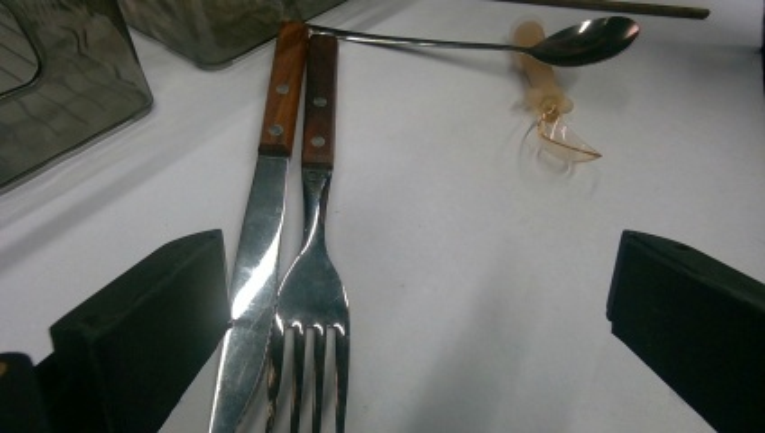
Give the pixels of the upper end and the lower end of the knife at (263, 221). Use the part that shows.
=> (294, 21) and (232, 432)
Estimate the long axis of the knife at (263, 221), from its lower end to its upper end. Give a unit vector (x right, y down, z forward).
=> (-0.04, -0.84, 0.54)
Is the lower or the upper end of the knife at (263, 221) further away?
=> upper
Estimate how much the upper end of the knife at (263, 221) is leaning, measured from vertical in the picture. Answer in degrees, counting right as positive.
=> 9
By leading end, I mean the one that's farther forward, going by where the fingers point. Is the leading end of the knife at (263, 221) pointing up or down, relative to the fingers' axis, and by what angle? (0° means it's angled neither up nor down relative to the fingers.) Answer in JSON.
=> {"direction": "up", "degrees": 39}
